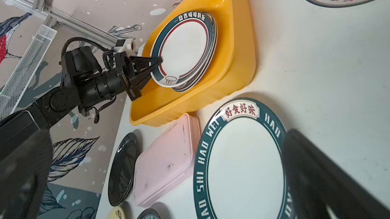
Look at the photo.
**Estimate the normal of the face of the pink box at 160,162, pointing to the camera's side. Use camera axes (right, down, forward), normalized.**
[-0.77, -0.26, -0.58]

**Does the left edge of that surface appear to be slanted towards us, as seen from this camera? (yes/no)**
No

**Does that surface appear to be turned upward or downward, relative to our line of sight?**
Up

